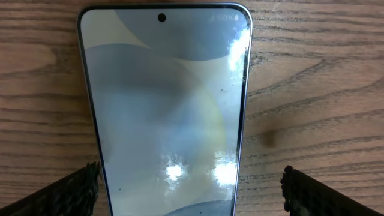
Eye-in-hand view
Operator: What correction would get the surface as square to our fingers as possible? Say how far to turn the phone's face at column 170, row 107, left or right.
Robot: Turn it 2 deg right.
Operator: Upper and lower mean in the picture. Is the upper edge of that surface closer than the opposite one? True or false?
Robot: True.
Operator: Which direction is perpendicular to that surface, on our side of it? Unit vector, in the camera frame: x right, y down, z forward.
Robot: (-0.04, 0.33, -0.94)
